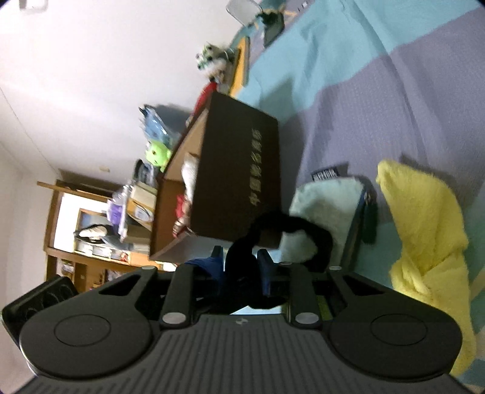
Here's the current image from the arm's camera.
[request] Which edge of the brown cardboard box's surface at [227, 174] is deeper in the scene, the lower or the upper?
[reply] Upper
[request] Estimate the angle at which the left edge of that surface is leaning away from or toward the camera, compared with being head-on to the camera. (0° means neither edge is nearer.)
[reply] 29° toward
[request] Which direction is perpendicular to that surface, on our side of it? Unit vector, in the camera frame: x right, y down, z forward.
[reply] (0.50, -0.31, -0.81)
